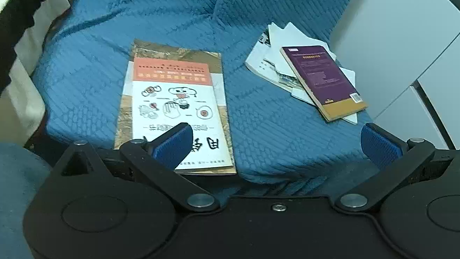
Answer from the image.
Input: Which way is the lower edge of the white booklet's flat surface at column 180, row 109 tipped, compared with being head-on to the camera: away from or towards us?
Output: Towards
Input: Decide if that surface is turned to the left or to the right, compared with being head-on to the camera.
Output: Right
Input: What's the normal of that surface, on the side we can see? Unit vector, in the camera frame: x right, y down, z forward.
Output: x=0.29, y=-0.51, z=-0.81
